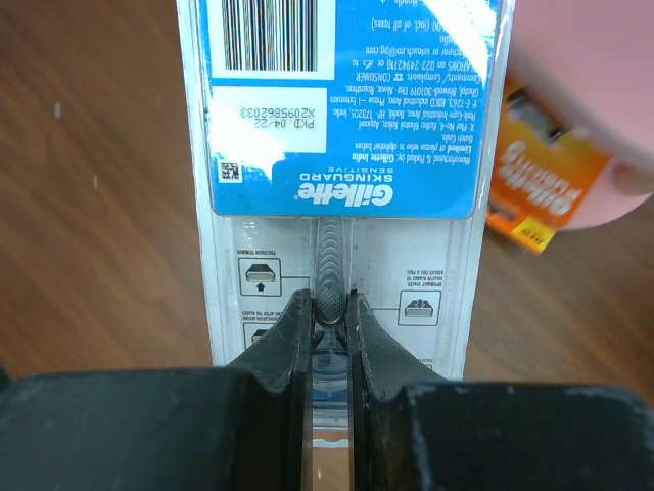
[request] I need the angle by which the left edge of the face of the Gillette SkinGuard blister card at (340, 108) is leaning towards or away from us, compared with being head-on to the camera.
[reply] 1° away from us.
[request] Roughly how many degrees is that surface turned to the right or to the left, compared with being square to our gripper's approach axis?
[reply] 2° to the left.
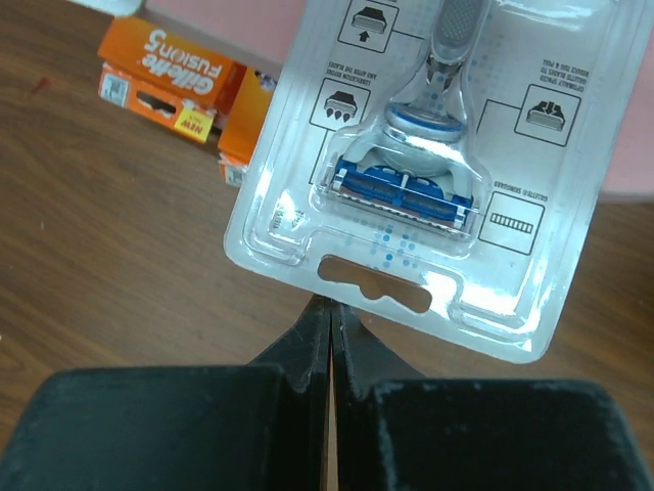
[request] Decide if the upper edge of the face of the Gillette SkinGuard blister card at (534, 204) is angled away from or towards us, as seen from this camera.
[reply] Away from us.
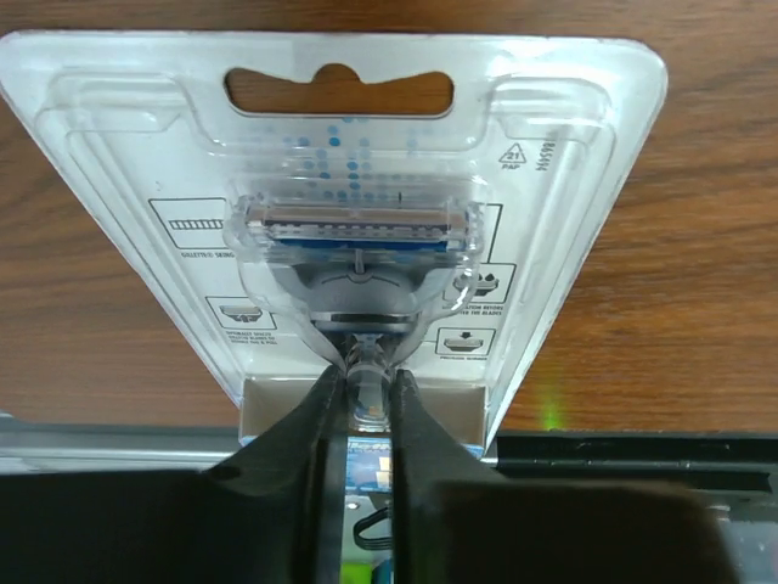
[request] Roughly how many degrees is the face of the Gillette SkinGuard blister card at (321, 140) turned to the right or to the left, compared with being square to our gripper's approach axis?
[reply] 3° to the left.
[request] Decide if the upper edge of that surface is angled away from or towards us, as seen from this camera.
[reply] Towards us.
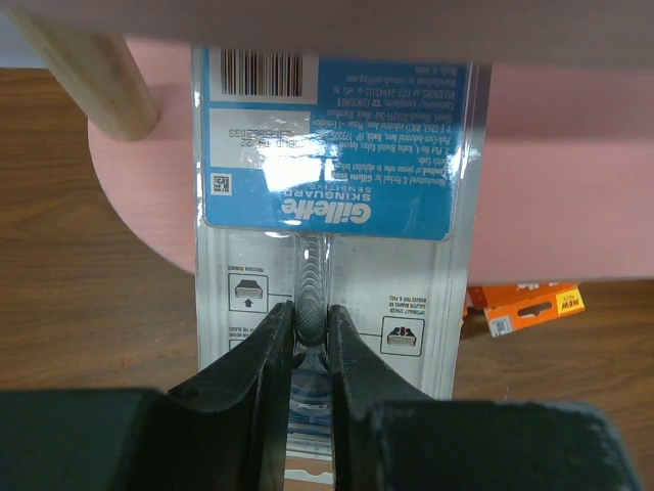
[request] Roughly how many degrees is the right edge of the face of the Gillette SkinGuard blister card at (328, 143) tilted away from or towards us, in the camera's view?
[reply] 6° towards us.
